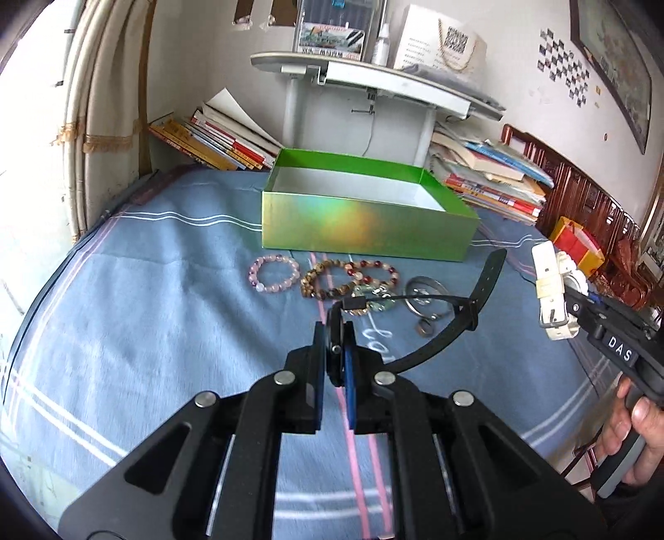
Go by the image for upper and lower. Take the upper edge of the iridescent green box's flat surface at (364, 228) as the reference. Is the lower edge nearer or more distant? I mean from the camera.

more distant

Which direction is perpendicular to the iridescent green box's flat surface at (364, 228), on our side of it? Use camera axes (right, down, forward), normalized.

[0.06, 0.65, -0.76]

